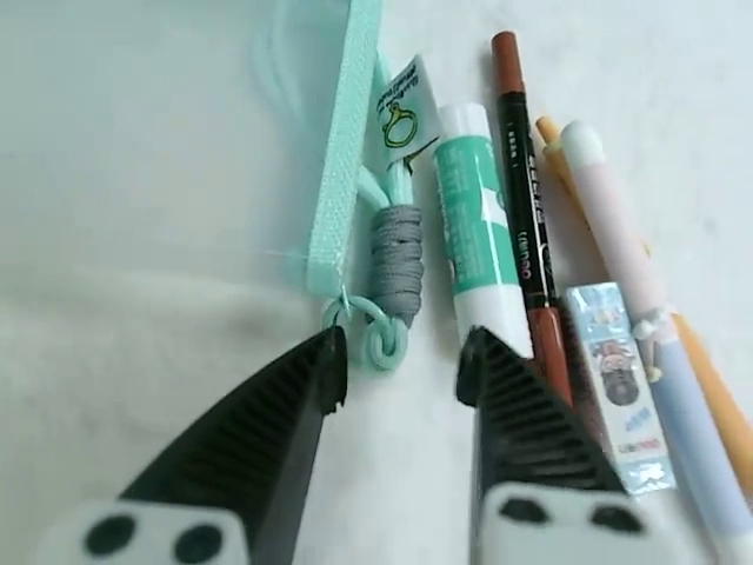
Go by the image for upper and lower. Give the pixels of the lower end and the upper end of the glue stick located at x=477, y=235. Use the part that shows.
x=500, y=362 and x=454, y=104
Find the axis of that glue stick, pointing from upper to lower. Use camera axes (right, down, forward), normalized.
[0.13, 0.97, -0.21]
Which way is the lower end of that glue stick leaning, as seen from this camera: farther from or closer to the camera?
closer
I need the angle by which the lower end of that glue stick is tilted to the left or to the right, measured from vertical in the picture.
right by 10°
